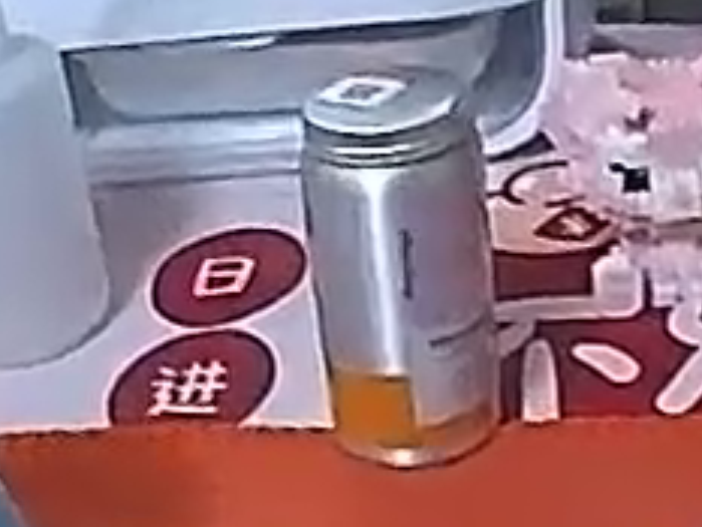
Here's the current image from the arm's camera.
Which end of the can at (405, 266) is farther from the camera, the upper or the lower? The lower end.
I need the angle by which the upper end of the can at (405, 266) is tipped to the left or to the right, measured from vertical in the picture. To the left by 7°.
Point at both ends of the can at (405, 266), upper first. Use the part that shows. (381, 70) and (430, 463)
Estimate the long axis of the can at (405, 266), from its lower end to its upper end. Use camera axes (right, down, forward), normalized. x=-0.14, y=-0.91, z=-0.39
